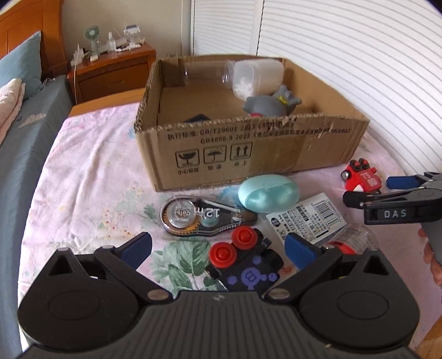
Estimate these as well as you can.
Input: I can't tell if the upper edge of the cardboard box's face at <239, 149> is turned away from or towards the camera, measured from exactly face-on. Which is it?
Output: towards the camera
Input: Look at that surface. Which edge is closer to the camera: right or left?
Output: the left edge
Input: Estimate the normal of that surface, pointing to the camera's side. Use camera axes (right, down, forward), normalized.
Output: (0.23, 0.73, -0.64)
